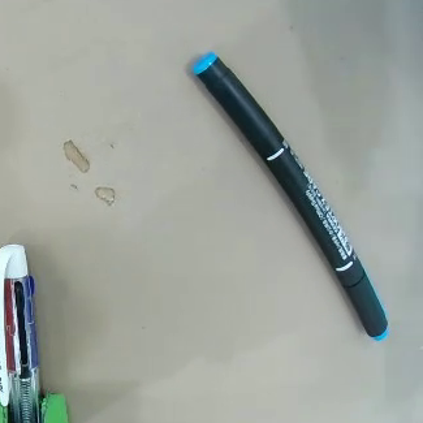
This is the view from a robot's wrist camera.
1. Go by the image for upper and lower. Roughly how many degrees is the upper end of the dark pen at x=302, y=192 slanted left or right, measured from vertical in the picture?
left by 33°
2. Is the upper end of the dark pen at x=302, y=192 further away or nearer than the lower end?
nearer
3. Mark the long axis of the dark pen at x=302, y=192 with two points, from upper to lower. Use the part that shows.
x=200, y=58 and x=382, y=339
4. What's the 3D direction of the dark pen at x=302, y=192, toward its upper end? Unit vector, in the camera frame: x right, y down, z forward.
[-0.58, -0.69, -0.43]
